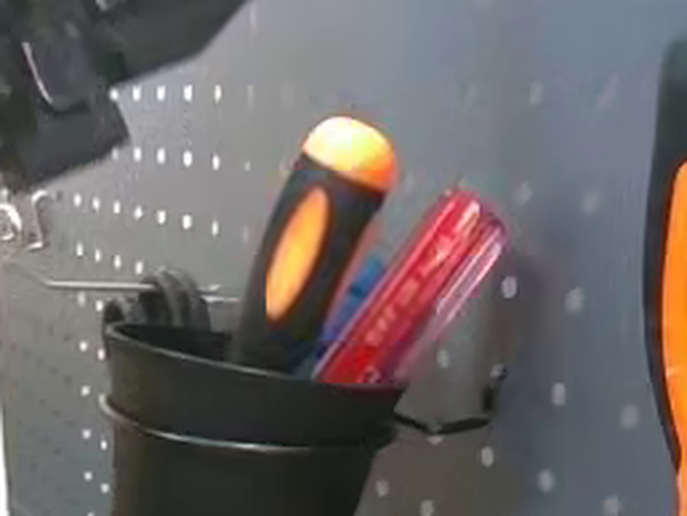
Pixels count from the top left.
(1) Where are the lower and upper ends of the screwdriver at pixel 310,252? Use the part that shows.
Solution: 262,373 and 362,122
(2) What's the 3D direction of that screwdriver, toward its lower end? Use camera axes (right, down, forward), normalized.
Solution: (-0.39, 0.90, 0.19)
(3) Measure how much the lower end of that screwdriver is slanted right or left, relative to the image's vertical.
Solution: 22 degrees left
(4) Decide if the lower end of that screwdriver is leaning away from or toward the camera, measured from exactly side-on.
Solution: away
